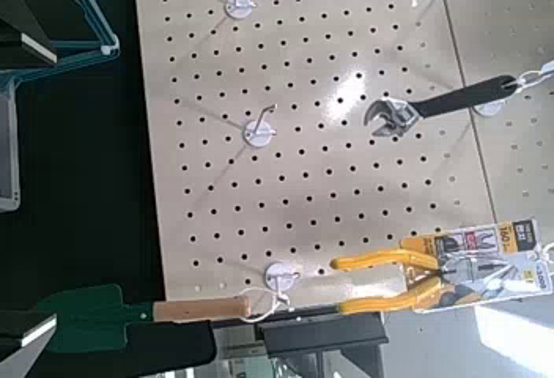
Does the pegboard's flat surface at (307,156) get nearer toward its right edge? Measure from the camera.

nope

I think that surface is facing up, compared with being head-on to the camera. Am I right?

yep

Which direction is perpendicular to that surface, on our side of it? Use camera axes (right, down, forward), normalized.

[0.12, -0.13, -0.98]

